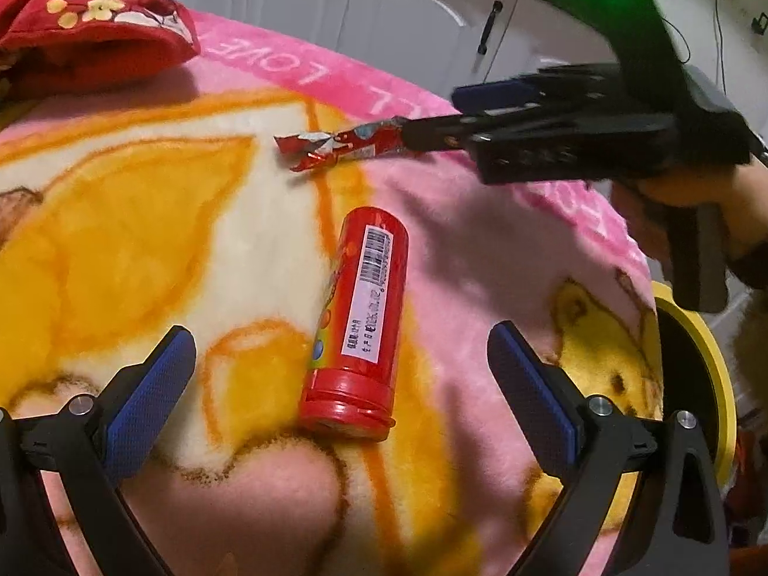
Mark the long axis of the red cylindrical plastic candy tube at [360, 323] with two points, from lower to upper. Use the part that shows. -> [341, 438] and [377, 207]
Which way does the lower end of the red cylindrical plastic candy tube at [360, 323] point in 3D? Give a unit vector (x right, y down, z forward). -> [-0.09, 0.82, -0.56]
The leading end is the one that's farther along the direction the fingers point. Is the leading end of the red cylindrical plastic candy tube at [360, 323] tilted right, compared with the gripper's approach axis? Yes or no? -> yes
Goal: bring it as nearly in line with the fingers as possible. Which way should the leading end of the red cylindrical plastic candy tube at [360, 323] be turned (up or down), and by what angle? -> turn it down by 32°
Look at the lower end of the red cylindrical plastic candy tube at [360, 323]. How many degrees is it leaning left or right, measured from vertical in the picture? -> left by 9°
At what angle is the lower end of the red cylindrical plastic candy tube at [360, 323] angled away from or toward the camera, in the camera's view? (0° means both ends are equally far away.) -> toward the camera by 32°
